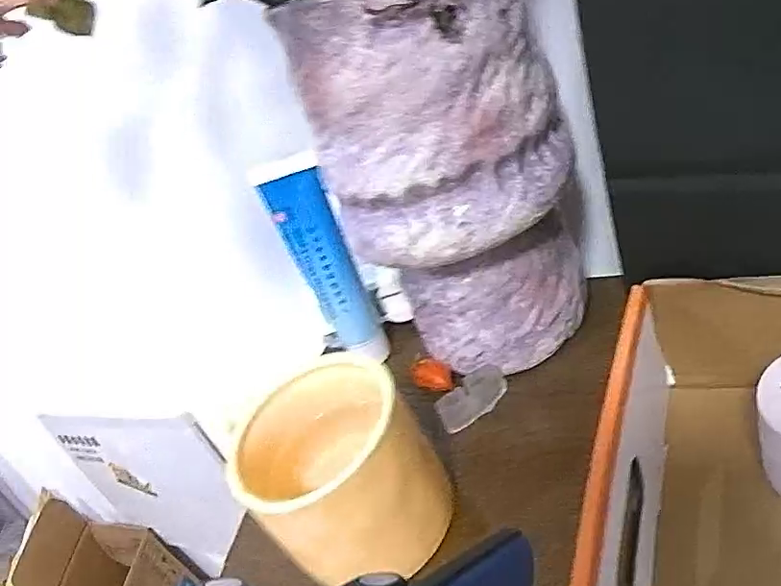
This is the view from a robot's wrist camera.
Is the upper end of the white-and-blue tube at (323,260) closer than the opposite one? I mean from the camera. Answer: Yes
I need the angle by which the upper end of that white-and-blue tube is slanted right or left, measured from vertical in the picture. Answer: 25 degrees left
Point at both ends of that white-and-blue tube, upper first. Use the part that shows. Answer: (278,154) and (374,364)
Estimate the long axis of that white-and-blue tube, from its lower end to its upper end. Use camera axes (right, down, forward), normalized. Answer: x=-0.38, y=-0.80, z=-0.47
